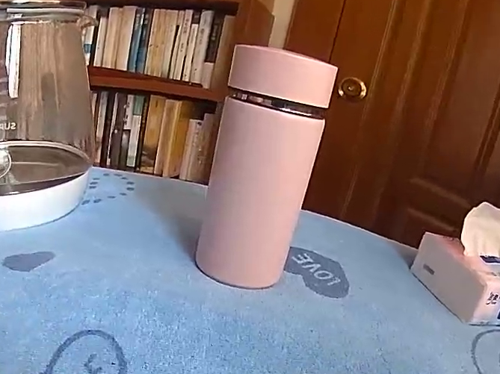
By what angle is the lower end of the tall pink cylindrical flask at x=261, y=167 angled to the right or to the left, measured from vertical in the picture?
12° to the left.
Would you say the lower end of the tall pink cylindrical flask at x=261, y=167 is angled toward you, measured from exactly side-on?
Nope.
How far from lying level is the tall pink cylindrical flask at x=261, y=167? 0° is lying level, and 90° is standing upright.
87°.
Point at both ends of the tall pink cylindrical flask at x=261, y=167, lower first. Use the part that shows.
x=236, y=286 and x=285, y=50
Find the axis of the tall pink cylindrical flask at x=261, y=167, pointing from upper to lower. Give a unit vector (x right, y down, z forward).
[-0.19, 0.94, 0.27]
